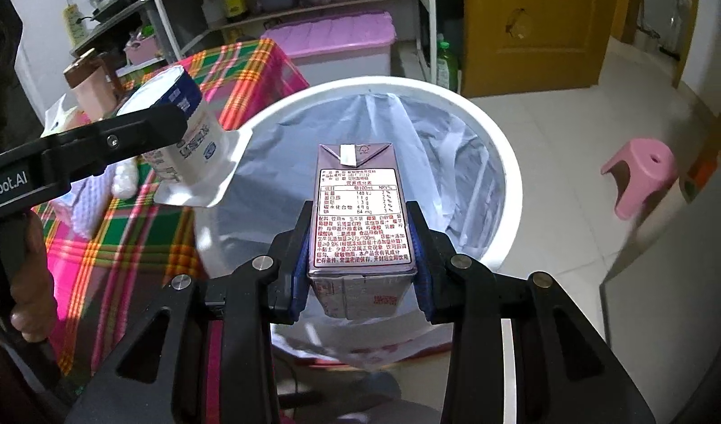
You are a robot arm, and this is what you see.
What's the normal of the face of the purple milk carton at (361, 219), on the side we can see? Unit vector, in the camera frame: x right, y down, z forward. [-0.02, -0.58, -0.82]
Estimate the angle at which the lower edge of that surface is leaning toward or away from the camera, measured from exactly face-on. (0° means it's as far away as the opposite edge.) toward by 34 deg
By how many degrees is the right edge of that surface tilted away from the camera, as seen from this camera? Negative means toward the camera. -1
